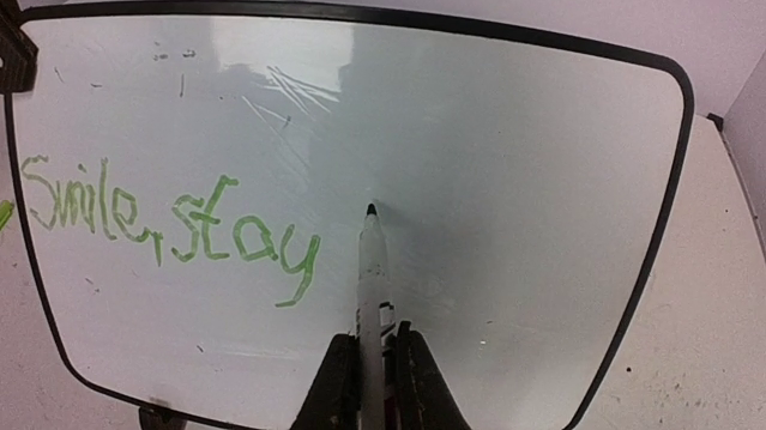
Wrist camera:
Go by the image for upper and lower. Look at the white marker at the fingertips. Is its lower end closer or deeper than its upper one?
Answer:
Closer.
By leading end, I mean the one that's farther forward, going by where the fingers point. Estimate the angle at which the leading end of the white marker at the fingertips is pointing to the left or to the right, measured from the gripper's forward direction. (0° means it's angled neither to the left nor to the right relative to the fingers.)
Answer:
Right by 1 degree.
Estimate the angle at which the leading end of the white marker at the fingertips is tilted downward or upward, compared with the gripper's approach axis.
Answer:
Down by 8 degrees.
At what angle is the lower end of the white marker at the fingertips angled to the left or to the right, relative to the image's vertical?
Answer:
Left by 1 degree.
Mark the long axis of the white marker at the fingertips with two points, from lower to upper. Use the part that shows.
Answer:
x=372, y=429 and x=376, y=205
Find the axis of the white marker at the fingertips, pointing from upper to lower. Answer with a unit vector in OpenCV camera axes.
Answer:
x=0.01, y=0.46, z=-0.89
